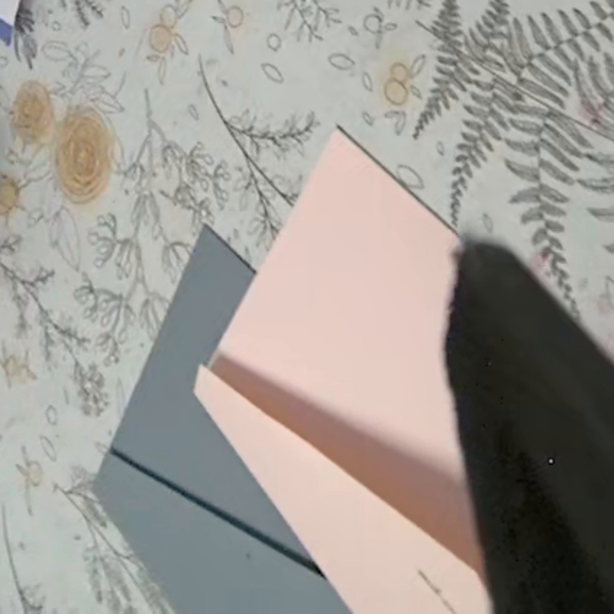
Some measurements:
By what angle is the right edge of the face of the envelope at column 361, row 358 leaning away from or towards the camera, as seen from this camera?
Towards by 29°

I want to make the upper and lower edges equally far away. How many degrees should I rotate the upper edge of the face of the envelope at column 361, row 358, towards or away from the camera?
Turn it away from the camera by 5°

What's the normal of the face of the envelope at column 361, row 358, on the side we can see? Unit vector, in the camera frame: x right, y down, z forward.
x=-0.53, y=0.05, z=-0.85

